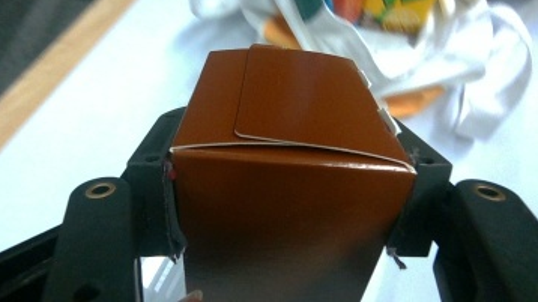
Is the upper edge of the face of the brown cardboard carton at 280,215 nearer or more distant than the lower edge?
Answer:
Nearer.
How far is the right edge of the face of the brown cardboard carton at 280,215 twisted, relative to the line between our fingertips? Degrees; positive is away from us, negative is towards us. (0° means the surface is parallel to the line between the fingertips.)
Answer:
-3
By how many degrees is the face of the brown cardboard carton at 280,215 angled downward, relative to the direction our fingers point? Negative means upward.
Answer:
12
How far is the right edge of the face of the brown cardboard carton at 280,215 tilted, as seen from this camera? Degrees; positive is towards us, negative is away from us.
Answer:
-3
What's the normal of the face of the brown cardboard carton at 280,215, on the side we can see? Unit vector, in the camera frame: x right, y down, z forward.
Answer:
x=0.02, y=0.56, z=-0.83
